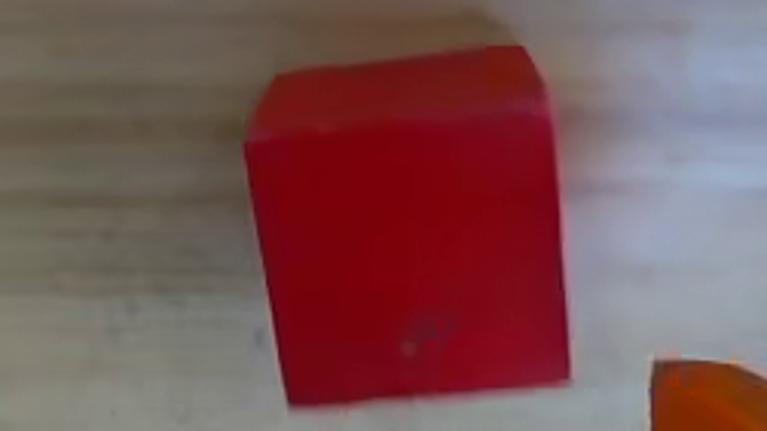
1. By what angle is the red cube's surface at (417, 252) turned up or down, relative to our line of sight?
19° down
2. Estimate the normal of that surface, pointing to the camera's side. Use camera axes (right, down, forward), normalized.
x=-0.01, y=0.30, z=-0.95
